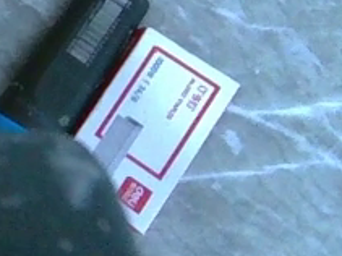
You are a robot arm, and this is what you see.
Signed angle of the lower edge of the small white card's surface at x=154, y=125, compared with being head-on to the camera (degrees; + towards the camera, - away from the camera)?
2
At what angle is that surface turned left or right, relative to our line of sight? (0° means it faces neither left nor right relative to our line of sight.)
right by 23°
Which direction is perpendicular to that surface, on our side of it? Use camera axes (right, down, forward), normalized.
[0.41, -0.03, -0.91]
